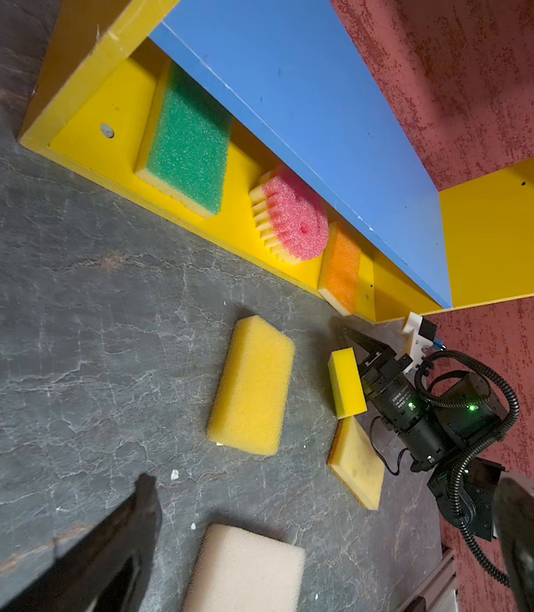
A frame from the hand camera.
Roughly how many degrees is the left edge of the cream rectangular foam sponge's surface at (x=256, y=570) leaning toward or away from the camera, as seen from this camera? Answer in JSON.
{"direction": "toward", "degrees": 45}
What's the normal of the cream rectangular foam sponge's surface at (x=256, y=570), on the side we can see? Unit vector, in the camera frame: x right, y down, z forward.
(0.70, -0.22, -0.68)
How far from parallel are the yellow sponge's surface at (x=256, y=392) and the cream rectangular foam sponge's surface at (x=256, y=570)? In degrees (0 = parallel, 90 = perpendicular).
2°
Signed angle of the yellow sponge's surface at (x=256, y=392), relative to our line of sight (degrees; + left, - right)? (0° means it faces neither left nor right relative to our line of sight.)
-44
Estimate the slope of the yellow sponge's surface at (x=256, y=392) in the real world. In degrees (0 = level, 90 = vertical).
1°
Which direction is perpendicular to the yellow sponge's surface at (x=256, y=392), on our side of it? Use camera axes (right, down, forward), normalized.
(0.71, -0.19, -0.68)
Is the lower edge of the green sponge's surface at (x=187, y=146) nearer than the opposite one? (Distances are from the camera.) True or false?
true
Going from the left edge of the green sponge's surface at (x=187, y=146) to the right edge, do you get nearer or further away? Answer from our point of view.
further away
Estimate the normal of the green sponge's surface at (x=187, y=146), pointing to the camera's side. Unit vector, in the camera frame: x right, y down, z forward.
(0.73, -0.19, -0.65)
